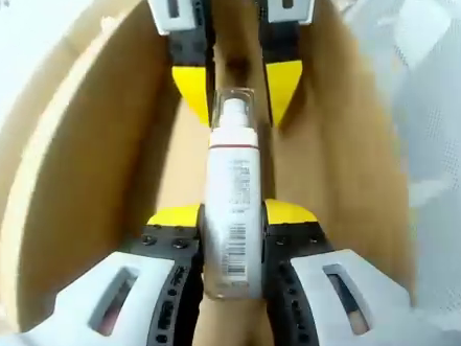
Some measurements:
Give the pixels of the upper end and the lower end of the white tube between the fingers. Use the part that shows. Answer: column 237, row 87 and column 231, row 299
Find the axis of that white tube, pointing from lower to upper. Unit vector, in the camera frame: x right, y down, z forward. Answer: (0.03, -0.94, 0.35)
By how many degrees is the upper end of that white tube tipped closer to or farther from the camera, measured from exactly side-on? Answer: 19° farther from the camera
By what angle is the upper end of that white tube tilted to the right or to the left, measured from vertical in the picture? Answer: 2° to the right
